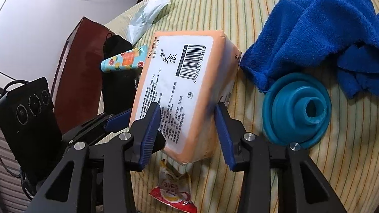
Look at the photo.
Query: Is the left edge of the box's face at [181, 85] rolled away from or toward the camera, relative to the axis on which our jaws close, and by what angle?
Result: away by 36 degrees
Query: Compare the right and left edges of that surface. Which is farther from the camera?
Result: left
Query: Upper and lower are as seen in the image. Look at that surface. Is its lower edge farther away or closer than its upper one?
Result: closer
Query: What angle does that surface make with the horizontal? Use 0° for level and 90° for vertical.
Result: 4 degrees
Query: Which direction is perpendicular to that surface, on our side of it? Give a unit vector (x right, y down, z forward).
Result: x=-0.57, y=-0.08, z=-0.82
